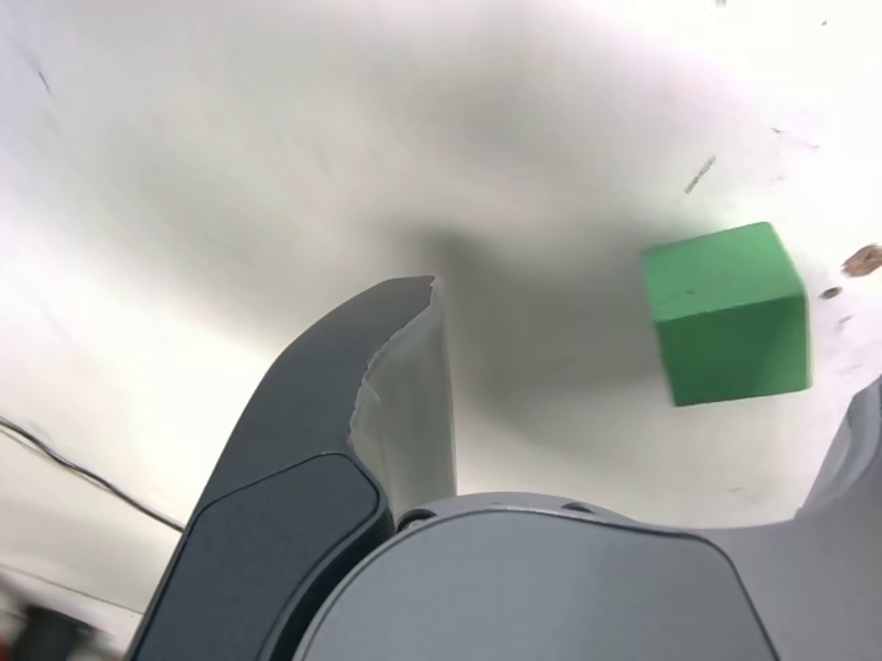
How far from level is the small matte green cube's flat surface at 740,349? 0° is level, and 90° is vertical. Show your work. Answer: Normal (right, down, forward): [-0.26, 0.56, -0.79]
Up: [-0.19, 0.63, -0.75]
Result: 6°
